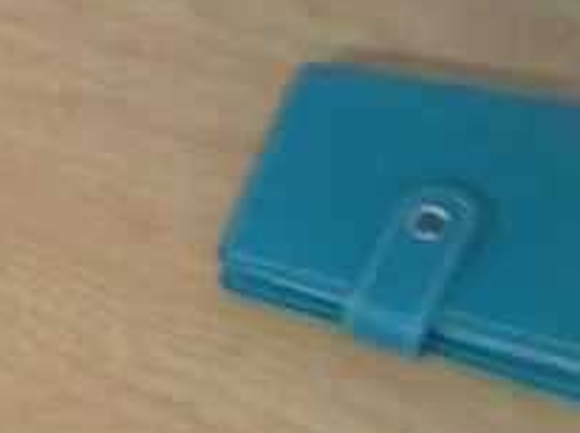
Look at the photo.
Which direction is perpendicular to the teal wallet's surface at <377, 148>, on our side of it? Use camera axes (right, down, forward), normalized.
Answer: x=-0.19, y=-0.38, z=-0.91
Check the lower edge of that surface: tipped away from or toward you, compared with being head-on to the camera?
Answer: Toward.
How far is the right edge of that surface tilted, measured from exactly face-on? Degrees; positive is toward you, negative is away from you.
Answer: 9
